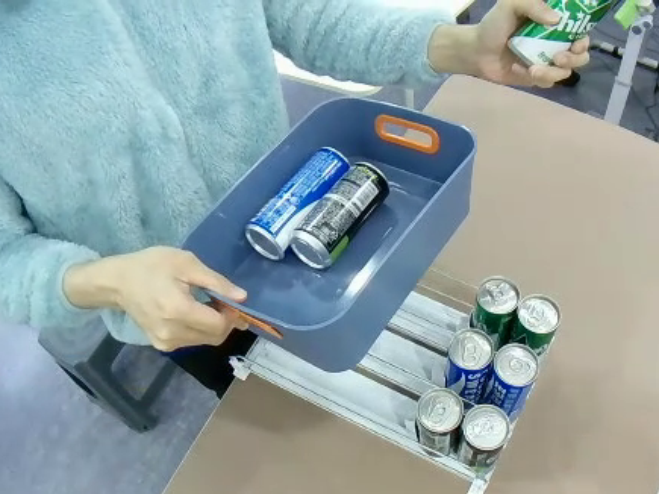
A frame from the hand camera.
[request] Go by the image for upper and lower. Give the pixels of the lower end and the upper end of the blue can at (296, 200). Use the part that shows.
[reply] (254, 249) and (338, 152)
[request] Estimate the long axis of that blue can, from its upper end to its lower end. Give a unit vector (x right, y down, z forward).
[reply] (-0.57, 0.72, -0.40)
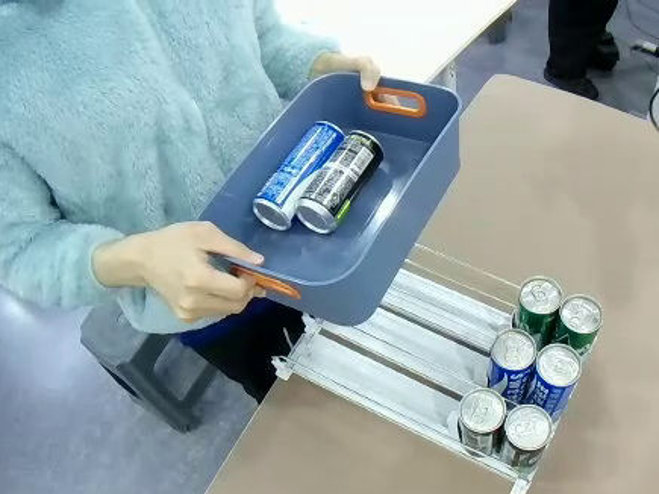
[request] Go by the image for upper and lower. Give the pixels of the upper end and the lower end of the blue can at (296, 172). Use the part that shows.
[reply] (332, 123) and (262, 222)
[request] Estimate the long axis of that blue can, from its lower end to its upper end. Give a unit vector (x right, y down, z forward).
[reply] (0.48, -0.79, 0.39)
